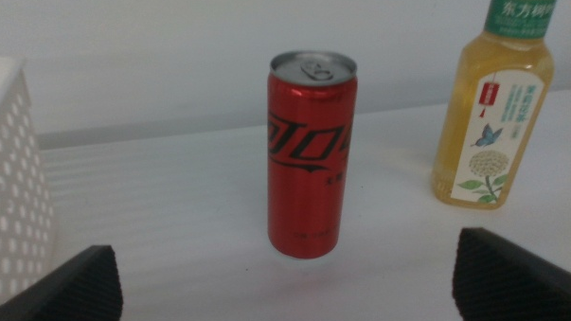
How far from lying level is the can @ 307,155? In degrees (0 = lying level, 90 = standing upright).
87 deg

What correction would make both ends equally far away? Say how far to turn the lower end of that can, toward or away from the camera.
turn it 34 deg toward the camera

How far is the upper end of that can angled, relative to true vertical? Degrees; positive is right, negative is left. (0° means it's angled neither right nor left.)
1

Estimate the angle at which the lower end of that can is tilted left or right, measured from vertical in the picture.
3 deg left

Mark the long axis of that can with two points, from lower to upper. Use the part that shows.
301,258 and 313,51

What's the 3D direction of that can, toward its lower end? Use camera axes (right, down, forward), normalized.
x=-0.02, y=0.84, z=0.54

